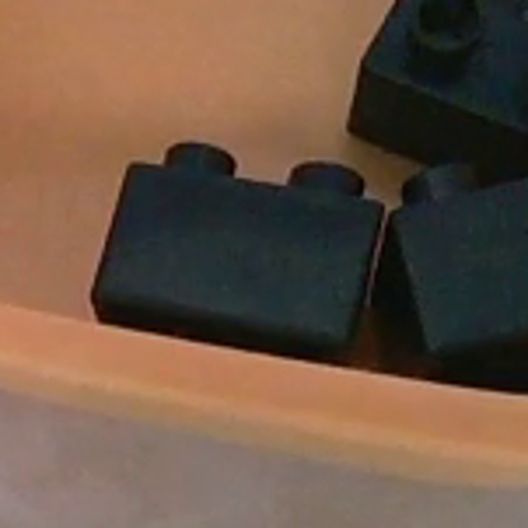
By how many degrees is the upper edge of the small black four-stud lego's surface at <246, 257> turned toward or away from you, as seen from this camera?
23° away
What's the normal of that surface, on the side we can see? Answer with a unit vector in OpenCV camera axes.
[0.01, -0.39, -0.92]
